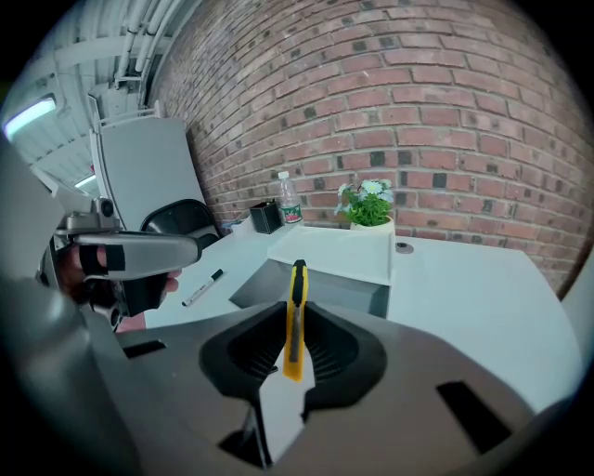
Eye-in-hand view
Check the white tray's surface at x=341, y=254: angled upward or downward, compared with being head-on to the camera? Upward
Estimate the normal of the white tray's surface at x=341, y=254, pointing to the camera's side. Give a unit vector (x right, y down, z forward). x=-0.19, y=-0.86, z=-0.47
